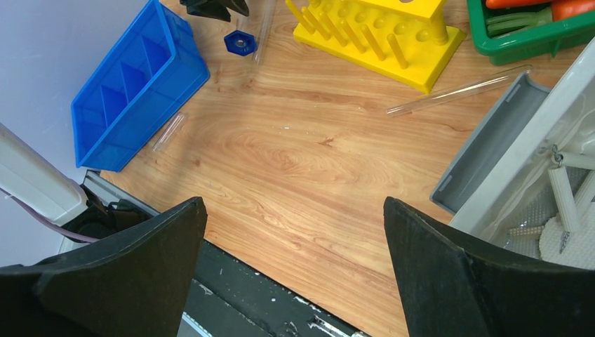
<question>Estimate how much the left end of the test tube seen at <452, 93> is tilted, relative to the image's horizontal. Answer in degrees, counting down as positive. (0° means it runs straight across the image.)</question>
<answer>17</answer>
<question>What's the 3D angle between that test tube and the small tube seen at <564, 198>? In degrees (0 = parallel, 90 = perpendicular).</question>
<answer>86 degrees</answer>
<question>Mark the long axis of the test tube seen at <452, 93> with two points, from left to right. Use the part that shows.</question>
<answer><387, 113> and <534, 69></answer>
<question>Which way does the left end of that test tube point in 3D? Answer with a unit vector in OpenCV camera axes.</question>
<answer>[-0.85, 0.21, 0.48]</answer>
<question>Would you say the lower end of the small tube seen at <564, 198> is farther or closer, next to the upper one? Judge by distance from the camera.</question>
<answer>farther</answer>
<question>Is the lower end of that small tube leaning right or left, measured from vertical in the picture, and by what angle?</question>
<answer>right by 15 degrees</answer>
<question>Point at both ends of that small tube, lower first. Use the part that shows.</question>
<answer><573, 231> and <556, 167></answer>
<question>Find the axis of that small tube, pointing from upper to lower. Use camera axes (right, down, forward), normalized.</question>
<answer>[0.41, 0.89, 0.21]</answer>
